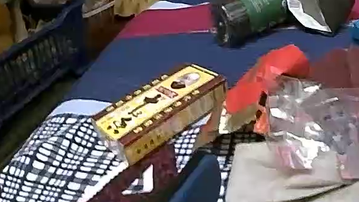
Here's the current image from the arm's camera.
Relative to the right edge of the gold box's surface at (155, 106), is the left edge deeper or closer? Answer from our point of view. deeper
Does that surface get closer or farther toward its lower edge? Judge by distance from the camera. closer
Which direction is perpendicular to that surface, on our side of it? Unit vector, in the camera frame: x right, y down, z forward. [-0.19, -0.83, -0.52]
